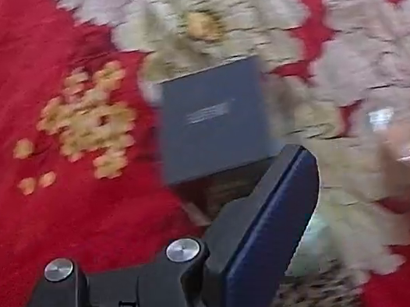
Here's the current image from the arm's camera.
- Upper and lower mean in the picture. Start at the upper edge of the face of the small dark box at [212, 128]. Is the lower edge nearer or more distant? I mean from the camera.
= Nearer
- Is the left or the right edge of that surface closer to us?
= The right edge
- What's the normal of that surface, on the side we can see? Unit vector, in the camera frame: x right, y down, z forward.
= [-0.40, -0.38, -0.83]
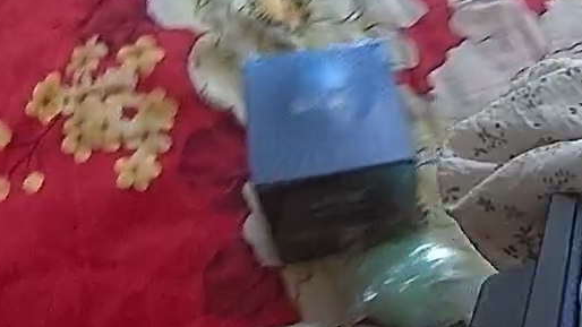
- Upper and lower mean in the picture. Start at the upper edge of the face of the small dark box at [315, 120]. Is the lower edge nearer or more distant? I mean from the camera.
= Nearer
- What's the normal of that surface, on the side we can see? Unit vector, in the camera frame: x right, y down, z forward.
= [-0.14, -0.54, -0.83]
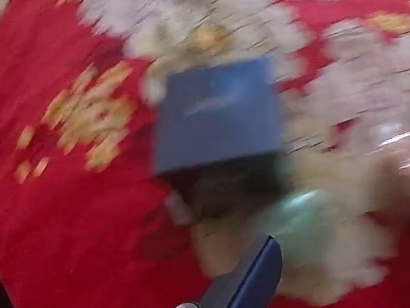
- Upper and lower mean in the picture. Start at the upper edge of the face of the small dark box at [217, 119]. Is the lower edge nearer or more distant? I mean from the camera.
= Nearer
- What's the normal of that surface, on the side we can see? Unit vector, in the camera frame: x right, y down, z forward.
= [-0.27, -0.49, -0.83]
